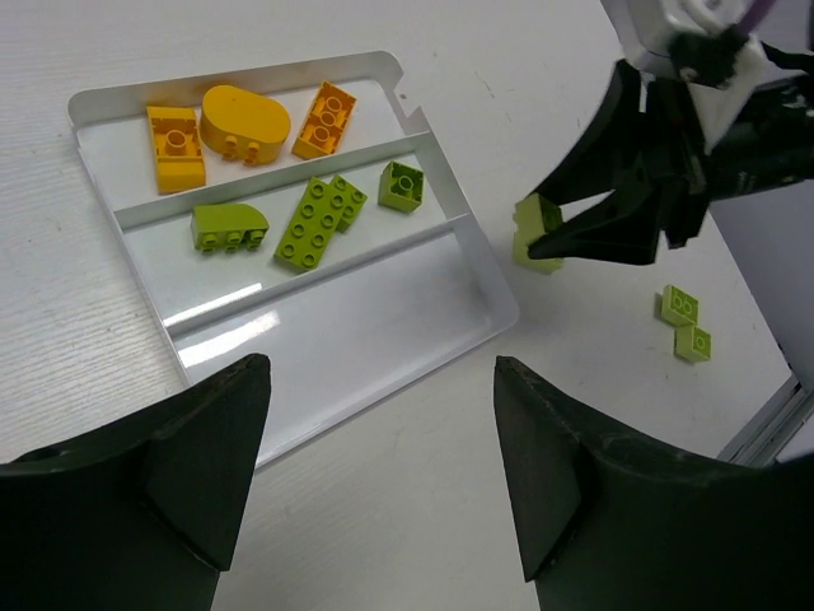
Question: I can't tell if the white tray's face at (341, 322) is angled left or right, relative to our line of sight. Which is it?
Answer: right

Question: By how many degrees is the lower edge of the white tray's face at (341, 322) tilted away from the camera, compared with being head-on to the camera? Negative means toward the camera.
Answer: -13

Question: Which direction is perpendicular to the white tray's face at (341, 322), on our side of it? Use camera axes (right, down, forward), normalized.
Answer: x=0.45, y=-0.24, z=-0.86

